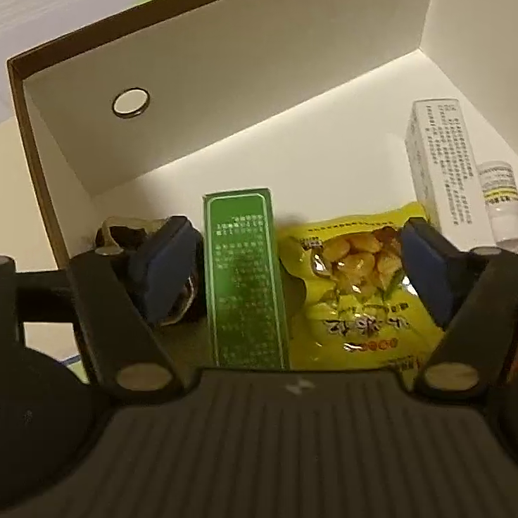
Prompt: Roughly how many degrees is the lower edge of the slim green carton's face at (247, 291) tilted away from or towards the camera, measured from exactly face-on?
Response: towards by 18°

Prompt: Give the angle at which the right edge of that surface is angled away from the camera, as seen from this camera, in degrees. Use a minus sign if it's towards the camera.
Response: -2

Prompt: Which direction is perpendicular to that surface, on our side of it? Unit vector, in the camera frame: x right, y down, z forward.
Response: x=-0.02, y=-0.37, z=-0.93

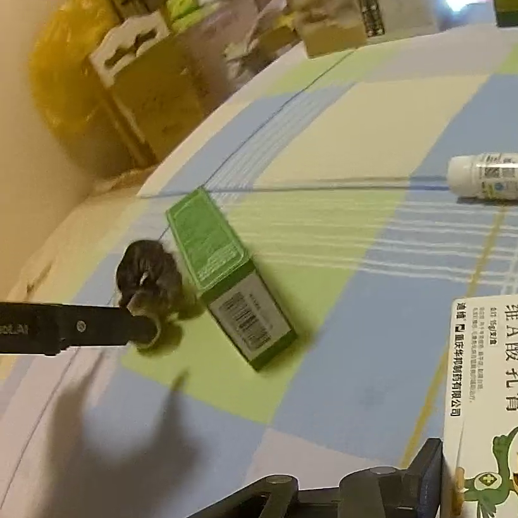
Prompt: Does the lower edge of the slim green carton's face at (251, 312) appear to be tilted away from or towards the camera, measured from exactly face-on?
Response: away

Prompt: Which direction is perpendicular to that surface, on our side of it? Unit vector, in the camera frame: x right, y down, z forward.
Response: x=0.27, y=0.40, z=-0.88

